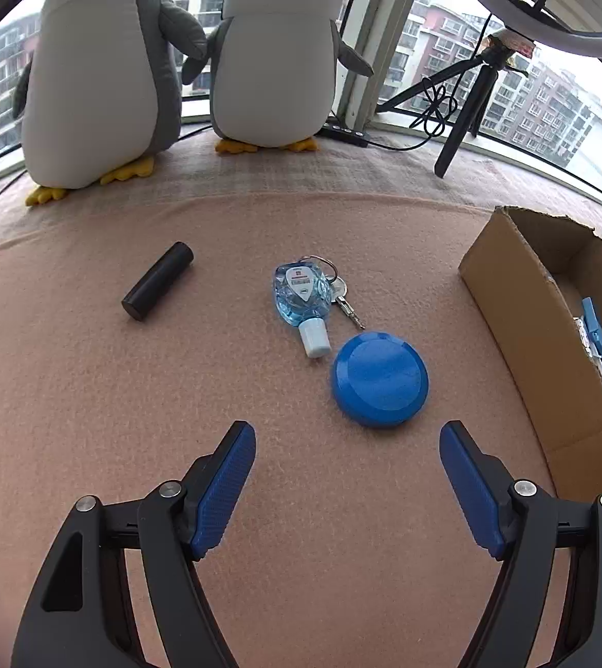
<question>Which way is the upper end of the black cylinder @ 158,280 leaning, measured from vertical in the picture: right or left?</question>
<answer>Right</answer>
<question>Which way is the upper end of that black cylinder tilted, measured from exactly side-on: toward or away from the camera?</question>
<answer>Away from the camera</answer>
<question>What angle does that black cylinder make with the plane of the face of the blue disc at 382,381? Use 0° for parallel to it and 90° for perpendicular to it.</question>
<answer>1 deg</answer>
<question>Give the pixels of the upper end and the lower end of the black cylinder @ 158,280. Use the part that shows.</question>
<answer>187,246 and 130,315</answer>
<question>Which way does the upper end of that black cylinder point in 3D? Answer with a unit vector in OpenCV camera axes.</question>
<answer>(0.41, -0.78, 0.47)</answer>
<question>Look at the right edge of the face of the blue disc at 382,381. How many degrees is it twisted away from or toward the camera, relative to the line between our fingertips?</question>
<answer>Away from the camera by 13 deg</answer>
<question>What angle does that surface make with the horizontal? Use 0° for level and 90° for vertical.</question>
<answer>2 deg</answer>
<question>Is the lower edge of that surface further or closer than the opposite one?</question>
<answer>Closer</answer>
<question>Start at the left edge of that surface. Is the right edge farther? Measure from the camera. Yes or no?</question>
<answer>Yes</answer>
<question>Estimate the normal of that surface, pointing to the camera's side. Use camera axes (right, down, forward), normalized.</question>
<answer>(0.11, -0.50, -0.86)</answer>
